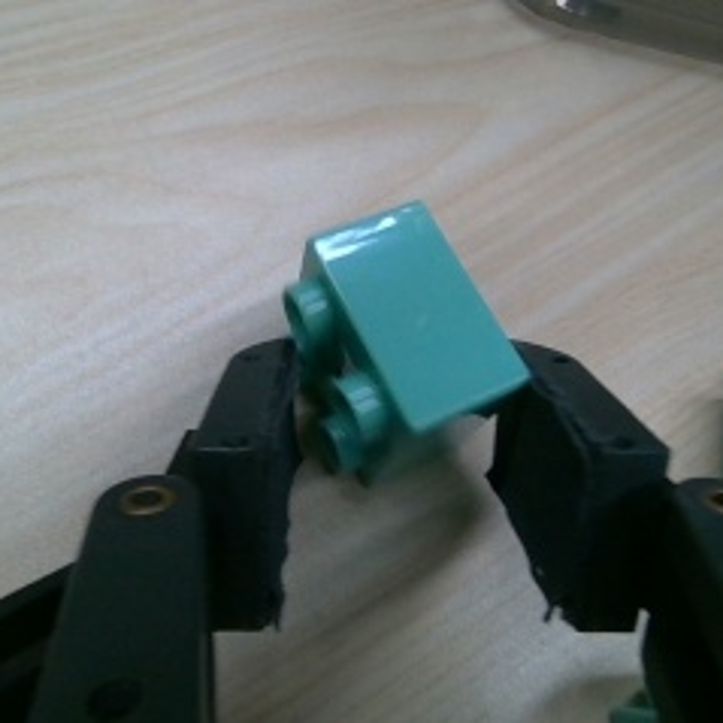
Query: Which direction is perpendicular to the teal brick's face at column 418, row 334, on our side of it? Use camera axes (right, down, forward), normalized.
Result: x=0.18, y=-0.44, z=-0.88
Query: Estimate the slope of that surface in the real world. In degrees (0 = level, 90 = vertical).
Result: 2°
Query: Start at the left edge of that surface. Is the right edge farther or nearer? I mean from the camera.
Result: farther
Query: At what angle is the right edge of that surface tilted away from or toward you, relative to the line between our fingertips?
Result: away by 9°
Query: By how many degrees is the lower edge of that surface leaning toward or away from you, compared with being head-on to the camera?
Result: toward by 29°
